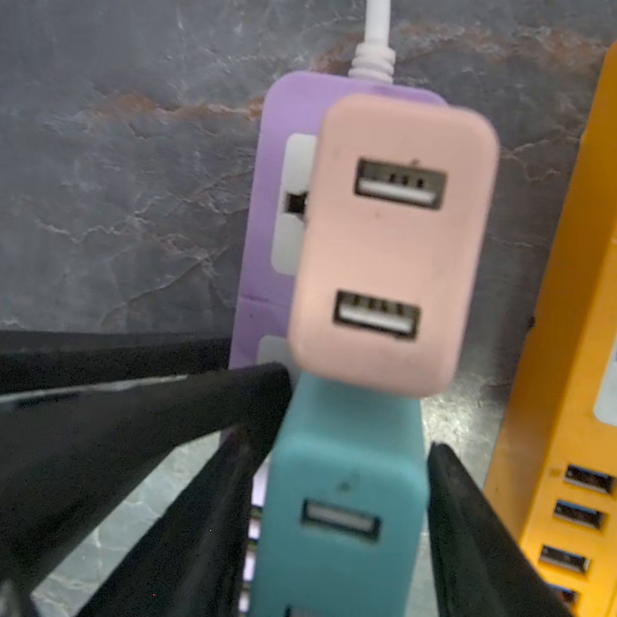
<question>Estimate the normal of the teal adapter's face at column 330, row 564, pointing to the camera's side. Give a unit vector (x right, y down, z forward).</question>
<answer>x=-0.19, y=0.28, z=-0.94</answer>
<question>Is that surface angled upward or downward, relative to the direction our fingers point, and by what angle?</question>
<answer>Upward by 20°</answer>
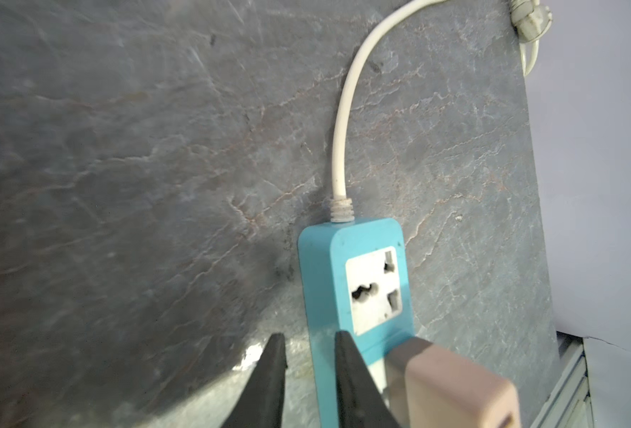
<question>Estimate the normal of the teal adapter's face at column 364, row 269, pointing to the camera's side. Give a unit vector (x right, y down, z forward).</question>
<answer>x=0.52, y=-0.03, z=-0.85</answer>
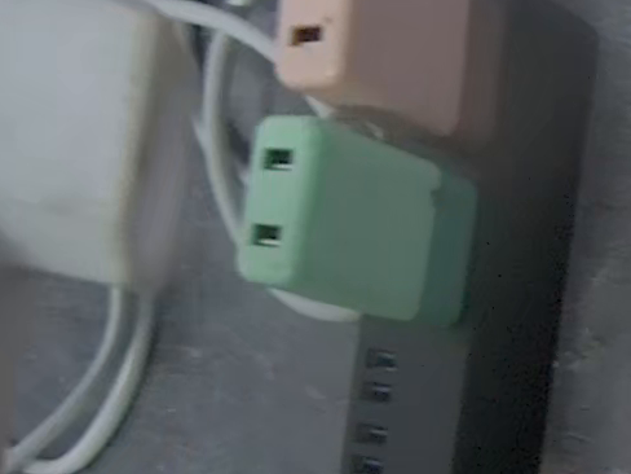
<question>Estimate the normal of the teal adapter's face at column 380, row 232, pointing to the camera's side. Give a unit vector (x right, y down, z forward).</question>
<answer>x=0.50, y=0.02, z=-0.87</answer>
